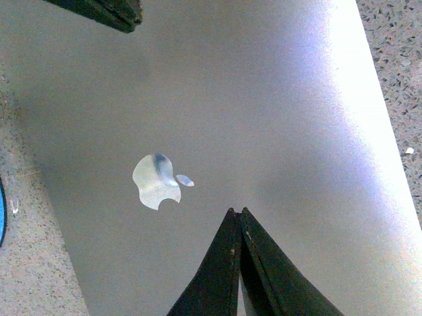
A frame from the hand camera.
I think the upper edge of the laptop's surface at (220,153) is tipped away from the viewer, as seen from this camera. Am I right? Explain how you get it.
Normal (right, down, forward): [-0.42, 0.16, -0.90]
Result: No.
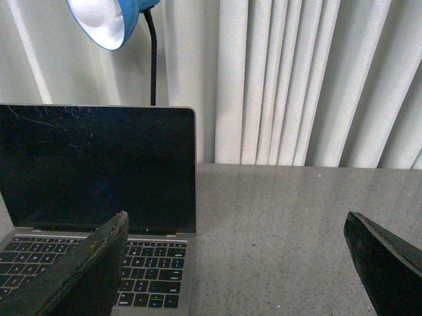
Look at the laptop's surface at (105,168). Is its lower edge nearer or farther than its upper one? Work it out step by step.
Normal (right, down, forward): [-0.02, 0.48, -0.88]
Result: Farther.
